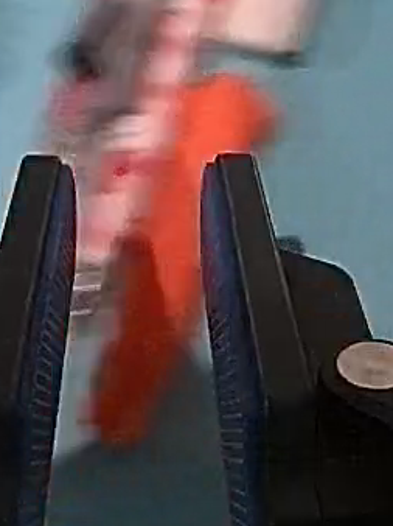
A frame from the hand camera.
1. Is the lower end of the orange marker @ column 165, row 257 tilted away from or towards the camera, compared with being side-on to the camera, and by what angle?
towards by 5 deg
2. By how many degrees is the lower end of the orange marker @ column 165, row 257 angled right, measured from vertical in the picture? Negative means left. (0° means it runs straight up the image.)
-16
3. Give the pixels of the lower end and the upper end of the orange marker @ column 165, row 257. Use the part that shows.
column 111, row 444 and column 216, row 69
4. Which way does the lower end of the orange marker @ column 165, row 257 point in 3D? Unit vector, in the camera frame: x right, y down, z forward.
x=-0.25, y=0.96, z=-0.09
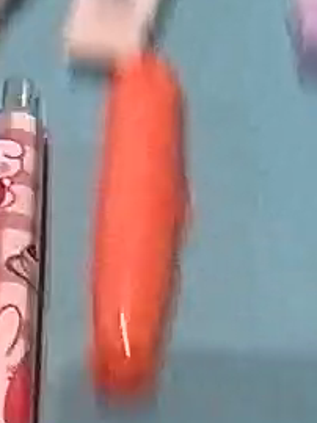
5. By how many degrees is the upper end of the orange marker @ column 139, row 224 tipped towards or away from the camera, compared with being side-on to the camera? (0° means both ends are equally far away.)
away by 32 deg
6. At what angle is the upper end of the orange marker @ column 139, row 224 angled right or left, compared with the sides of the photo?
right by 5 deg
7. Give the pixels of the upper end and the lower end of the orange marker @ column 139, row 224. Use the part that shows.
column 151, row 51 and column 123, row 398
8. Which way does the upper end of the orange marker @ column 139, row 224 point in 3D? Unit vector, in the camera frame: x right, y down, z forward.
x=0.06, y=-0.84, z=0.53
